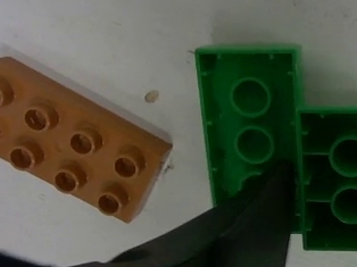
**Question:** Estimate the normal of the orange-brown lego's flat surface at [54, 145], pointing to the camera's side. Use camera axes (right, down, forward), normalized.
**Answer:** x=-0.44, y=0.34, z=-0.83

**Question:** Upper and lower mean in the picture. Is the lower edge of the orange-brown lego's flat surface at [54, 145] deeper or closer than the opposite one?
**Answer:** deeper

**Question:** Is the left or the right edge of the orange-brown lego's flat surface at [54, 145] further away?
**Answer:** left

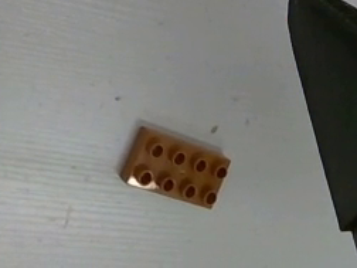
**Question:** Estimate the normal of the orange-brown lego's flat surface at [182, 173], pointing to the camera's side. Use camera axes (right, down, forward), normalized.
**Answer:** x=0.45, y=0.35, z=-0.82

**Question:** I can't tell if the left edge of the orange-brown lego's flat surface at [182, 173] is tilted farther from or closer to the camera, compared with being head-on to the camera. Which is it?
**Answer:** closer

